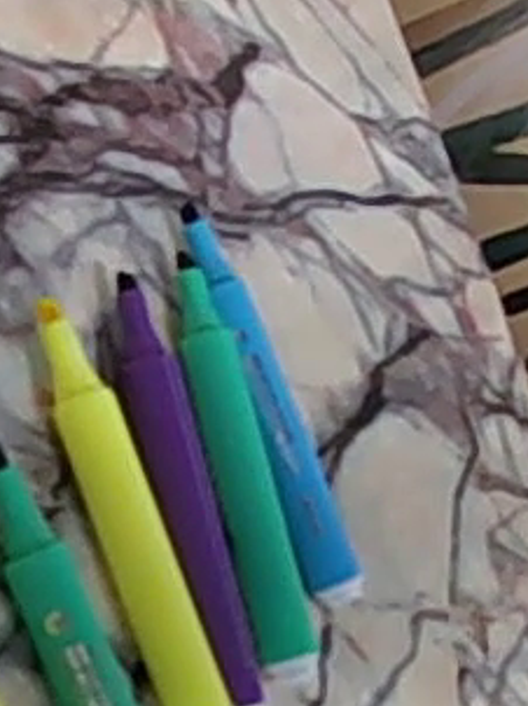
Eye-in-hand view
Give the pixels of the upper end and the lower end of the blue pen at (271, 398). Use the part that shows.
(197, 199) and (345, 598)
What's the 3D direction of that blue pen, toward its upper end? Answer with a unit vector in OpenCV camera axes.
(-0.35, -0.93, 0.12)
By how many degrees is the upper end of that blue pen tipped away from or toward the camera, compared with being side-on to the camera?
5 degrees away
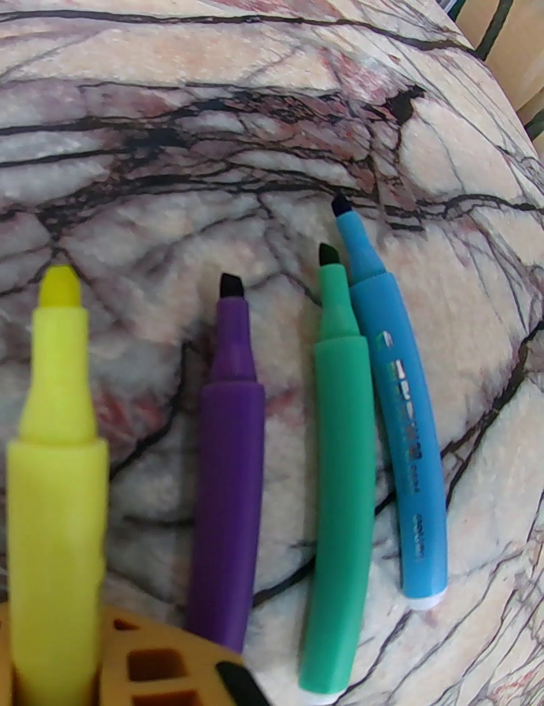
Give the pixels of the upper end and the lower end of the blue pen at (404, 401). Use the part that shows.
(340, 198) and (419, 610)
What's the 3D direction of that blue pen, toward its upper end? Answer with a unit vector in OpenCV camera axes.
(-0.27, -0.96, 0.06)
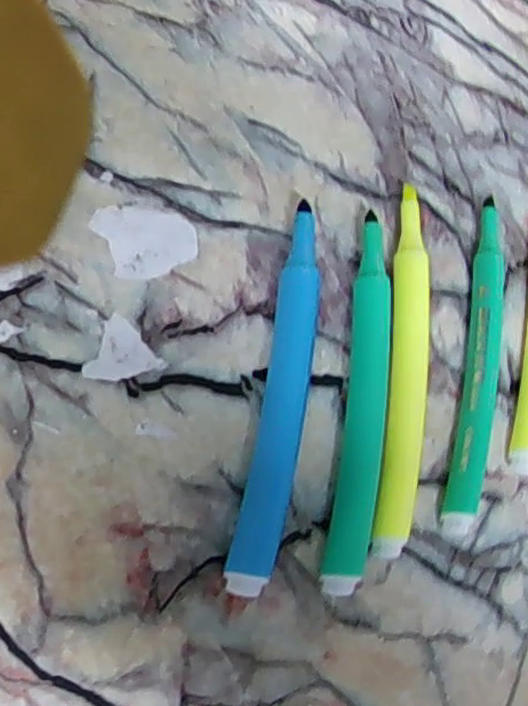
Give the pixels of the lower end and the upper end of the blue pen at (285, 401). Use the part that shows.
(240, 596) and (303, 200)
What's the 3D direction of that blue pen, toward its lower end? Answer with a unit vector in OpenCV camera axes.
(-0.13, 0.95, -0.28)
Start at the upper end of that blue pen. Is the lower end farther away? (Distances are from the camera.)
No
